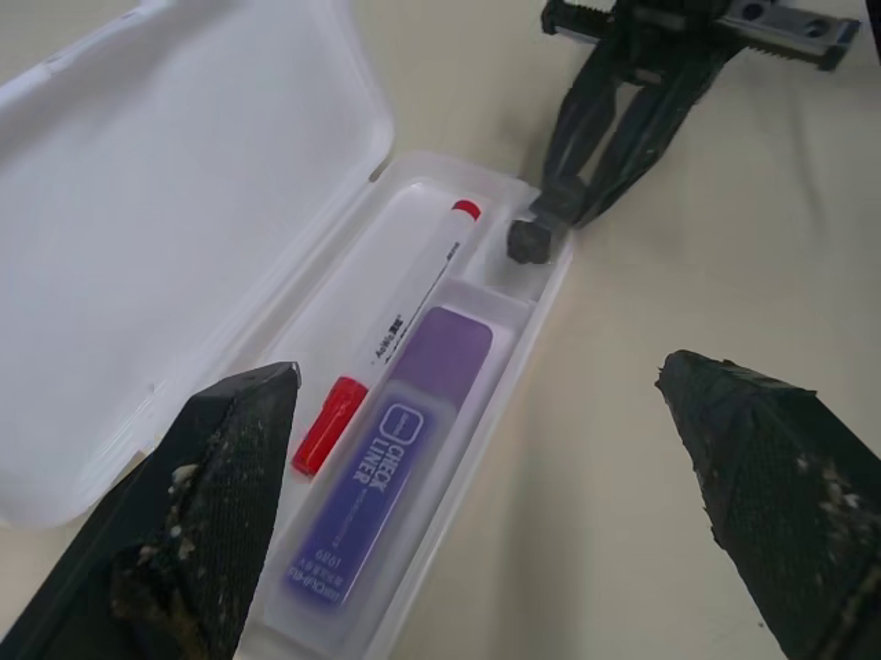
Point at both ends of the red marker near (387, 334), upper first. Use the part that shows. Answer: (472, 202) and (299, 472)
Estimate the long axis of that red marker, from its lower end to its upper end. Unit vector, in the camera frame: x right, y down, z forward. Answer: x=0.41, y=-0.73, z=0.55
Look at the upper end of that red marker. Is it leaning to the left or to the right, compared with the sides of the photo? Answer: To the right
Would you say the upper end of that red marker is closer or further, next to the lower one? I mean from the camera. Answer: Further
